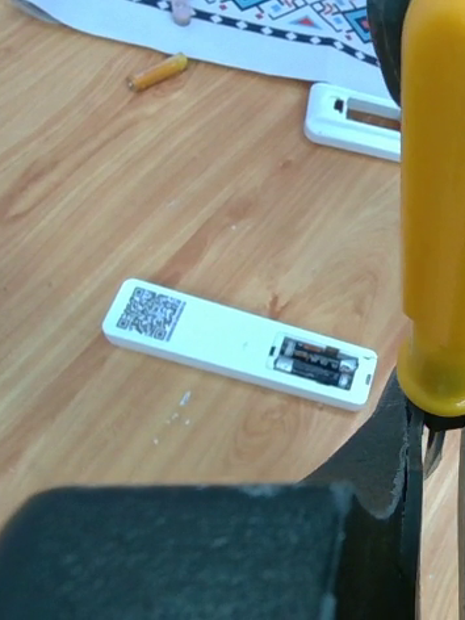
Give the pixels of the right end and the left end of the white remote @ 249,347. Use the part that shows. 372,386 and 110,304
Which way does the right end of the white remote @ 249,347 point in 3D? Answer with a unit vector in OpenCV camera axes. (0.94, 0.33, -0.11)
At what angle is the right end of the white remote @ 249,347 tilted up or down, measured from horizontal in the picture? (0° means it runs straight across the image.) Down by 17°
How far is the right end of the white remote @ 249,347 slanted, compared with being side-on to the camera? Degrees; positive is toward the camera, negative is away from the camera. 4
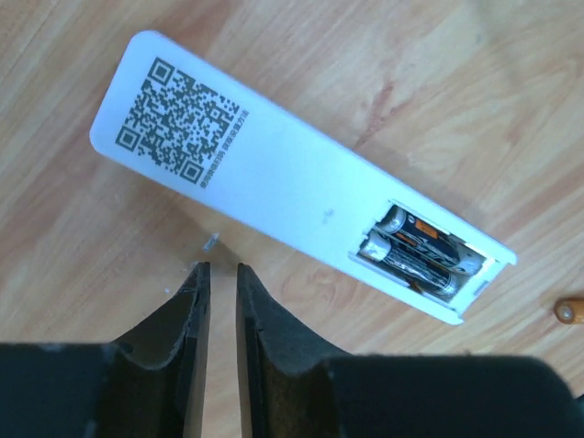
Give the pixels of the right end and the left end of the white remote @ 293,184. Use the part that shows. 491,298 and 111,81
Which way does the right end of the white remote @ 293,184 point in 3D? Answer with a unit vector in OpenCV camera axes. (0.79, 0.43, 0.45)
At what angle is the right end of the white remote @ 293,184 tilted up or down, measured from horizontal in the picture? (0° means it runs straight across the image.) Down by 30°
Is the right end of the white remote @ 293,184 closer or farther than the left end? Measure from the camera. Farther
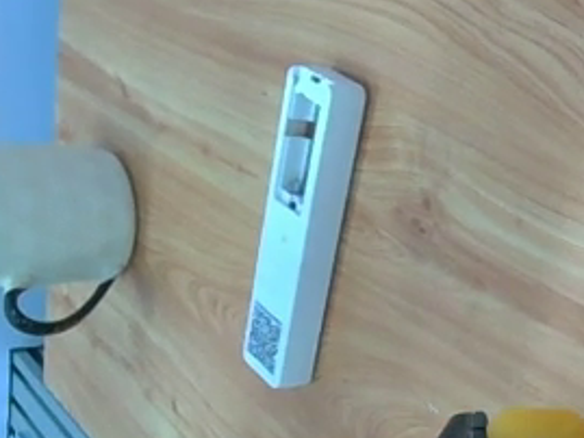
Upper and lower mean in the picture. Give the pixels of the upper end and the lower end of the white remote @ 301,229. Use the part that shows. 328,69 and 274,387
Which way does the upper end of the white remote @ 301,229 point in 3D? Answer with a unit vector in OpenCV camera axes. (0.16, -0.95, -0.27)
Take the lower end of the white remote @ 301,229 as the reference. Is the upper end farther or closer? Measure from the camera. Closer
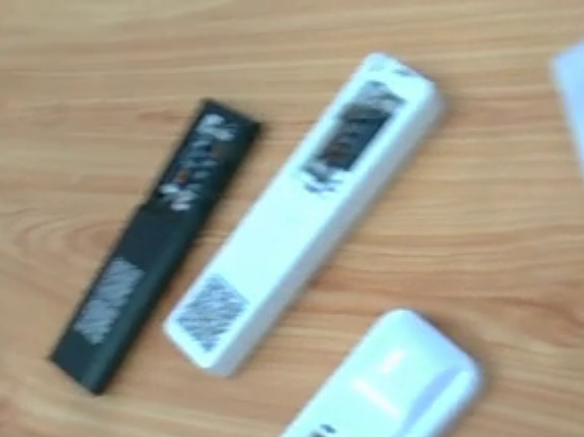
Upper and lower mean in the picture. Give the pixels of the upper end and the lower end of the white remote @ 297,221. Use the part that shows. 417,69 and 189,358
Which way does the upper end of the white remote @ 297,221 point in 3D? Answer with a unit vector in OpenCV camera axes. (0.63, -0.78, 0.03)
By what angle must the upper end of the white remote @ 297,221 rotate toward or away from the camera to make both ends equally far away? Turn it toward the camera by 2°
